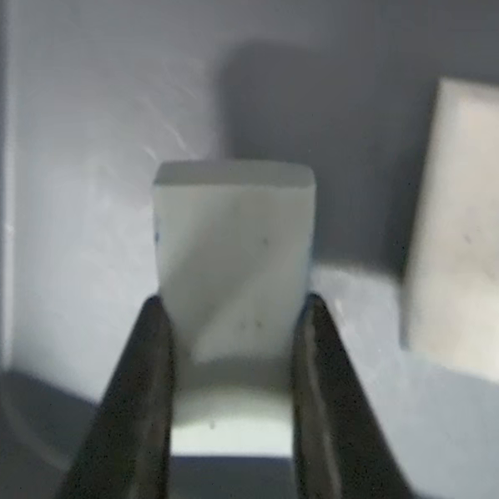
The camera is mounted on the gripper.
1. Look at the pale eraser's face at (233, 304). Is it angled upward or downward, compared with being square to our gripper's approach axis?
Upward
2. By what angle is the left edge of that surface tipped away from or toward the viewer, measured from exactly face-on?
3° away from the viewer
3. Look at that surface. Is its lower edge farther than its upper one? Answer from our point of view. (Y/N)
Y
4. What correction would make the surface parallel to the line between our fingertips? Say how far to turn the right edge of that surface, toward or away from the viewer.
Turn it 1° away from the viewer
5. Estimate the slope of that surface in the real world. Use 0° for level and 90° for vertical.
10°
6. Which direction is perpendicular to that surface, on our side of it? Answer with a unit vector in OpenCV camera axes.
x=-0.02, y=0.53, z=-0.85
